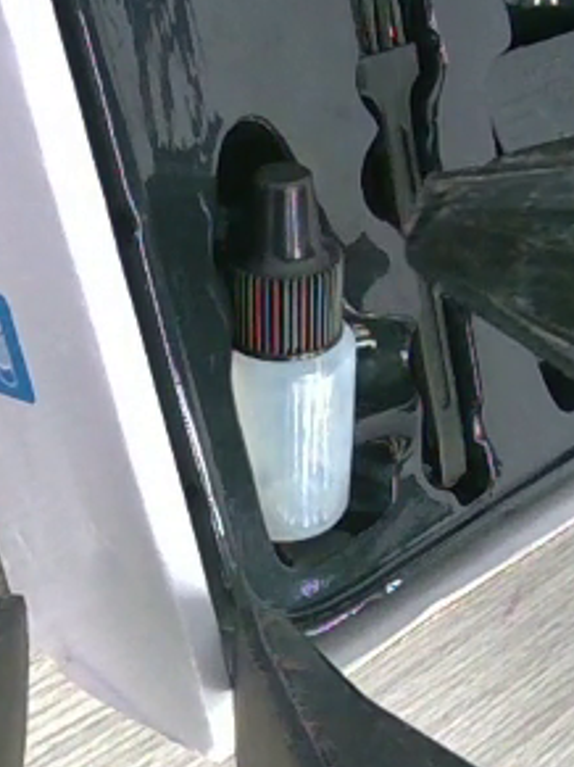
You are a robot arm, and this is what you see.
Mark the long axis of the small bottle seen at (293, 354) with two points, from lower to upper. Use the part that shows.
(306, 540) and (278, 162)
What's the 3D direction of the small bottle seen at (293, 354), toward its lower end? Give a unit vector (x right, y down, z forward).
x=0.08, y=0.94, z=0.33
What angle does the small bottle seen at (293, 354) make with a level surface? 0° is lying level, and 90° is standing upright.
5°
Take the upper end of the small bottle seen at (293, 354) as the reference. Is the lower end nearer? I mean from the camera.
no
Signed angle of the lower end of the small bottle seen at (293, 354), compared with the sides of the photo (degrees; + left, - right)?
-4
